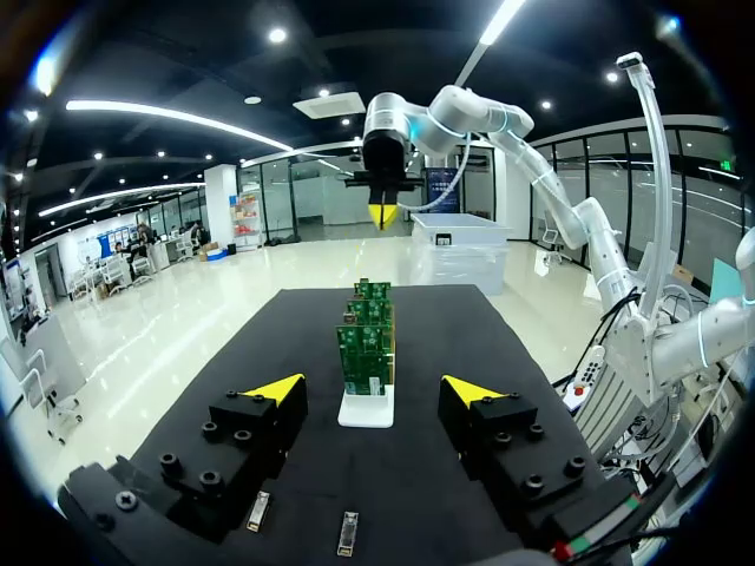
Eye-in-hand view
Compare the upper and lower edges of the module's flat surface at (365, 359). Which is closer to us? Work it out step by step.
Normal (right, down, forward): (-0.03, 0.32, -0.95)
Result: Upper.

